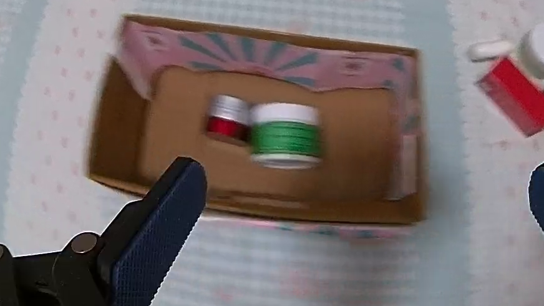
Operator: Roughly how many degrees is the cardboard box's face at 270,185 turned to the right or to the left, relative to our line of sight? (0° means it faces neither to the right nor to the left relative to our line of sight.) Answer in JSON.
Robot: {"direction": "left", "degrees": 6}
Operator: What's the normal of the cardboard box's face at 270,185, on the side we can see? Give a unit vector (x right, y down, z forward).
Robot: x=-0.09, y=-0.18, z=-0.98
